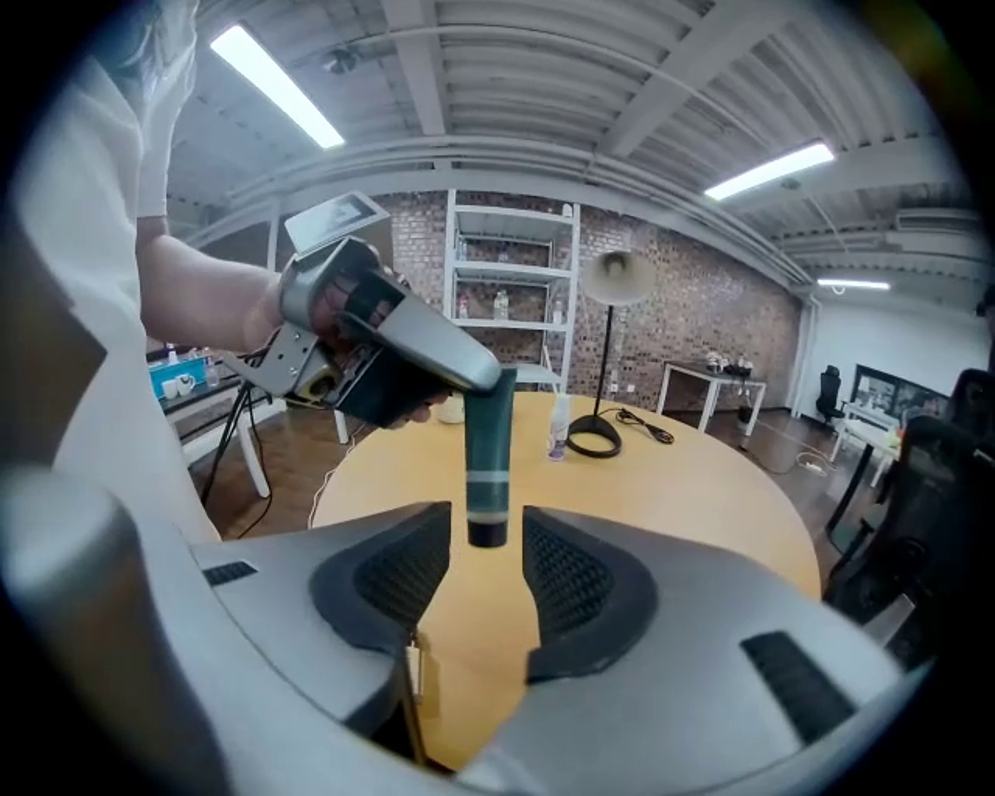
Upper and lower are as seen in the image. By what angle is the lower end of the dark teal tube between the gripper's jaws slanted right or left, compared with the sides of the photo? 1° left.
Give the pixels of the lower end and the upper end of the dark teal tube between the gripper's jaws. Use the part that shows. (487,548) and (490,367)
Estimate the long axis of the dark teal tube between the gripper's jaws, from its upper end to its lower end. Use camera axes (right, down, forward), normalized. (-0.01, 0.99, -0.17)
